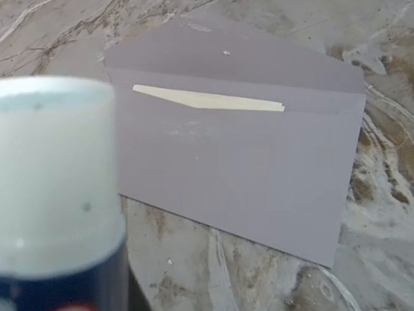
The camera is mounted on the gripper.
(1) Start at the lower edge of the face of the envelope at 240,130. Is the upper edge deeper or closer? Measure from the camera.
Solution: Deeper
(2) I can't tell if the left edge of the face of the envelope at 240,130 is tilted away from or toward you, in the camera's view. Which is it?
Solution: Away
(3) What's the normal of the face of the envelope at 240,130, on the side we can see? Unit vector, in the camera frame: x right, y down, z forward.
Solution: (-0.30, -0.47, -0.83)
